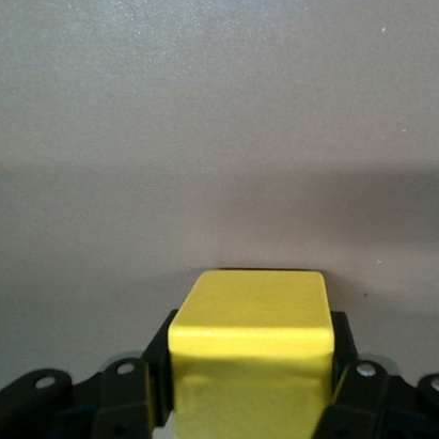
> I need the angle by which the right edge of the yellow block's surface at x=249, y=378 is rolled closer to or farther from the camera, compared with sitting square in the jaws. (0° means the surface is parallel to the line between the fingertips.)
1° closer to the camera
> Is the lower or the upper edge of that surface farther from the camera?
the lower edge
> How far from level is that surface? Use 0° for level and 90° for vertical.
5°
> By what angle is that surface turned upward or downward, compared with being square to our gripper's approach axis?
3° downward
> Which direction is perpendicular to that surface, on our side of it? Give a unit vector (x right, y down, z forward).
[-0.17, 0.25, -0.95]
